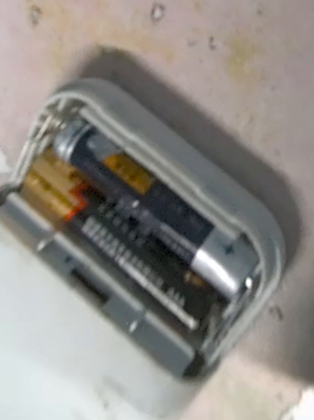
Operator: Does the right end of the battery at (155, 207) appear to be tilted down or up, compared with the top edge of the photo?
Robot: Down
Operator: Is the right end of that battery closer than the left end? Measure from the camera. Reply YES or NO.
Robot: YES
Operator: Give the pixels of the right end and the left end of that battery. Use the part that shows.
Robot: (249, 285) and (61, 128)
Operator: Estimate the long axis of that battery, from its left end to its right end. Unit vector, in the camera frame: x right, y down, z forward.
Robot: [0.77, 0.60, -0.21]
